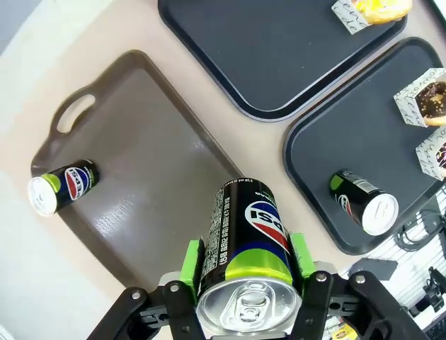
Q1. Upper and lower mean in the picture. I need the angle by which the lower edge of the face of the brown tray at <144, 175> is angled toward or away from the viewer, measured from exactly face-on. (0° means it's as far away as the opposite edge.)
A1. 17 degrees away

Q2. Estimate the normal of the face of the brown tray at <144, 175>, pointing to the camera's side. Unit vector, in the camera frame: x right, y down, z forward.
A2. x=-0.03, y=0.26, z=-0.97

